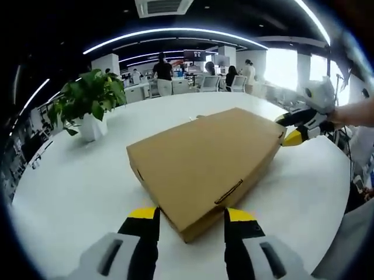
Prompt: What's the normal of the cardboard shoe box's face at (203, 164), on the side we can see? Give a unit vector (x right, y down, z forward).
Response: (-0.05, -0.84, -0.54)

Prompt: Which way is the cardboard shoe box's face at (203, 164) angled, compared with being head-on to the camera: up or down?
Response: up

